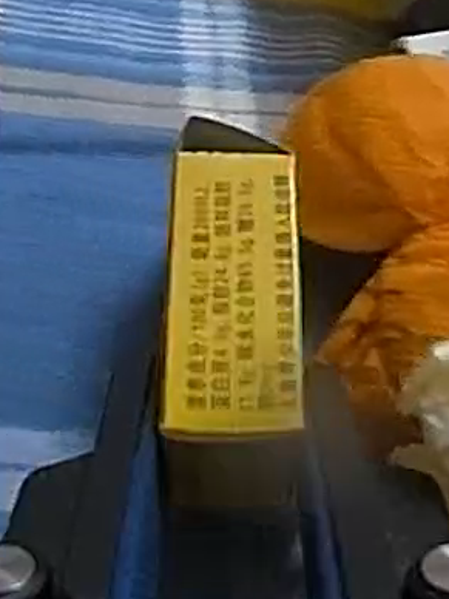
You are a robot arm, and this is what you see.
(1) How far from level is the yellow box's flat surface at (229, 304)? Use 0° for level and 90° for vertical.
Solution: 13 degrees
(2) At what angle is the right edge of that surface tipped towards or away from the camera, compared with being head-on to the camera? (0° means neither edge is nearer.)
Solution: 6 degrees away from the camera
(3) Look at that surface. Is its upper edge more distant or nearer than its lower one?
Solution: more distant
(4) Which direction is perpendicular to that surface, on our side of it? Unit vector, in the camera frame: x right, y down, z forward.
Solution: [0.08, -0.54, -0.84]
